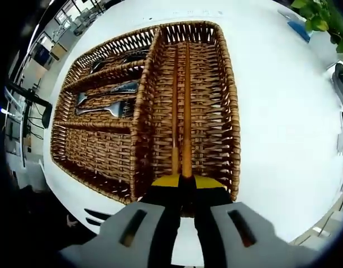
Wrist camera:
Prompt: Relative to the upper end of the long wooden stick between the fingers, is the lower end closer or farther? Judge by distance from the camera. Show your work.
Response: Ends: lower (186, 177); upper (187, 42)
Axis, upper to lower (right, down, forward): x=-0.05, y=0.96, z=-0.28
Result: Closer

